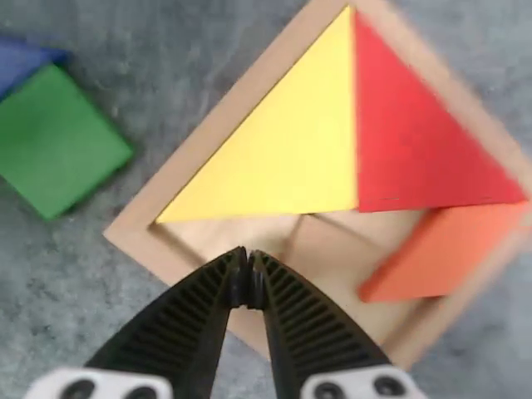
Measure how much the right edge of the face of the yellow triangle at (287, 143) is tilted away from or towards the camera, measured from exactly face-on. 12 deg away
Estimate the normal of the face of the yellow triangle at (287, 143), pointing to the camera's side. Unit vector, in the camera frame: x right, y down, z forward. (0.16, 0.17, -0.97)
